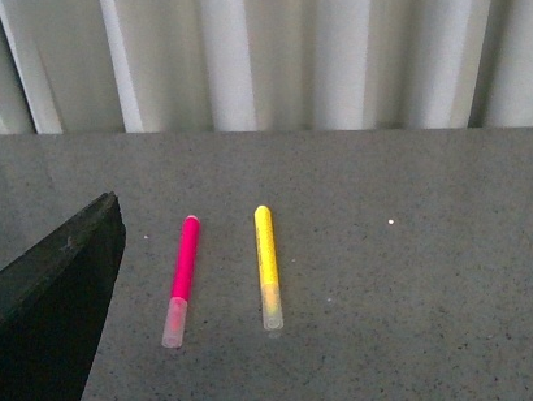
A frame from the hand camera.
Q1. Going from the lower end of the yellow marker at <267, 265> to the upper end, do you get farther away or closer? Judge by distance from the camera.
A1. Farther away

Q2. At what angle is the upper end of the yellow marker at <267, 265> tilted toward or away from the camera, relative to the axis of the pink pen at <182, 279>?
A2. 0°

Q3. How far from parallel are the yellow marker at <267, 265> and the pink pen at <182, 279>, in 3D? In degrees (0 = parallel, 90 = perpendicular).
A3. 4°

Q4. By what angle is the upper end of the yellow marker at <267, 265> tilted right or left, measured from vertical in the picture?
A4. Left by 5°

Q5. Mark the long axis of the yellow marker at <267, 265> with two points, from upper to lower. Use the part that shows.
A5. <262, 206> and <273, 329>

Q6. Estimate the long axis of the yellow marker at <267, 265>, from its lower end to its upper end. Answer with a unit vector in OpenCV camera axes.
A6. (-0.07, -0.68, 0.73)

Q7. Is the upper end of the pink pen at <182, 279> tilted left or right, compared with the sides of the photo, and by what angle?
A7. Right by 10°

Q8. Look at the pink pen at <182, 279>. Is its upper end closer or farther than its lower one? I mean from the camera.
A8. Farther

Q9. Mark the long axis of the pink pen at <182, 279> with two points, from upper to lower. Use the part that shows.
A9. <193, 215> and <171, 347>

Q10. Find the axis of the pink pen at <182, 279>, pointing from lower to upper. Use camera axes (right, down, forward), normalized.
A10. (0.00, -0.69, 0.73)

